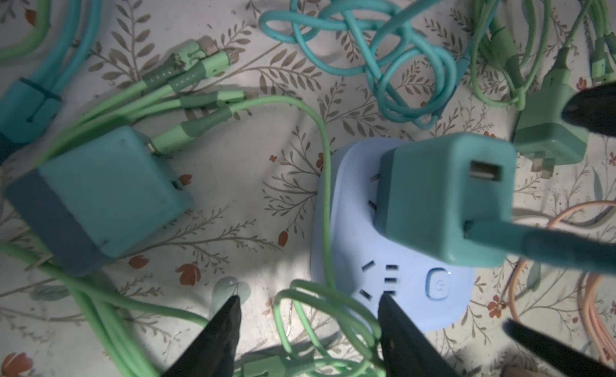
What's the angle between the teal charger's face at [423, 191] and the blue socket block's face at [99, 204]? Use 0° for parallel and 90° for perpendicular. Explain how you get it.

Normal (right, down, forward): x=-0.97, y=-0.09, z=-0.21
Other normal: x=0.30, y=0.02, z=-0.95
Result: 84°.

